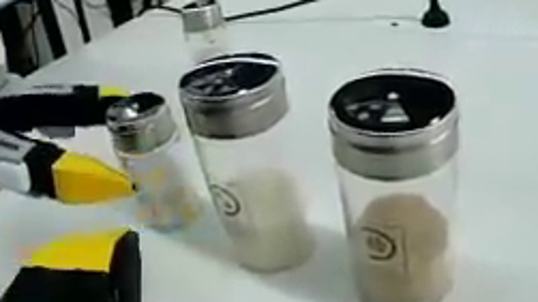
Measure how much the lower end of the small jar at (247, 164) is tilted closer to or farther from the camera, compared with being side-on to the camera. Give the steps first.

Ends: lower (278, 270); upper (222, 56)
Axis, upper to lower (right, down, forward): (0.18, 0.83, 0.52)
Result: farther by 35°

